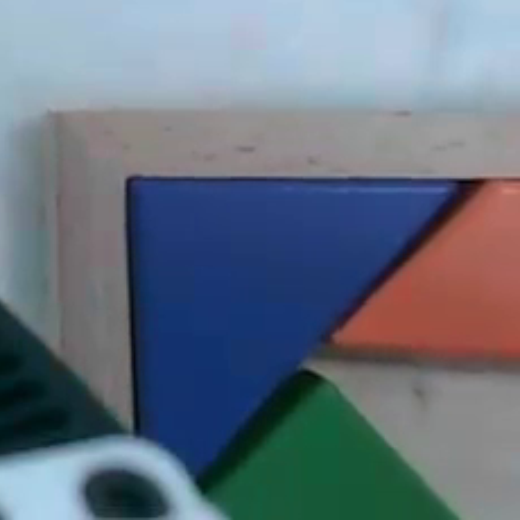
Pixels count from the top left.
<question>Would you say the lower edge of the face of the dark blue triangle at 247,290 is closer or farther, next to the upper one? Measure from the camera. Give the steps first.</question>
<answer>Normal (right, down, forward): [0.32, 0.12, -0.94]
Result: farther</answer>
